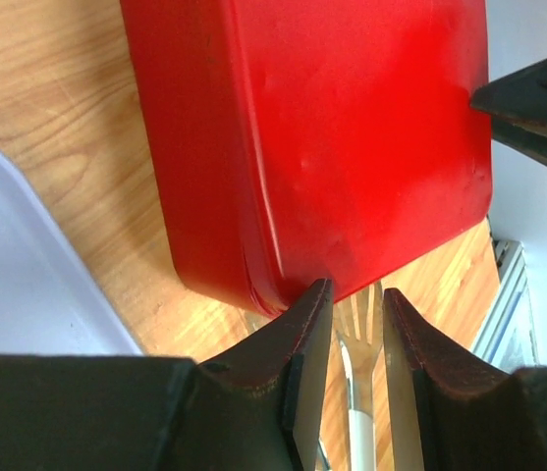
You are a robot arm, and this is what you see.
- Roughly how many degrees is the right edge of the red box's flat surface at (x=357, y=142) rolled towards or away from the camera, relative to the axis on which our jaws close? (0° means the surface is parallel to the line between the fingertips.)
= away from the camera by 49 deg
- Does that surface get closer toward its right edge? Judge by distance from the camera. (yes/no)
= no
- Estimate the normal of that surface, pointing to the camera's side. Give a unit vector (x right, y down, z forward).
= [0.61, 0.07, -0.79]
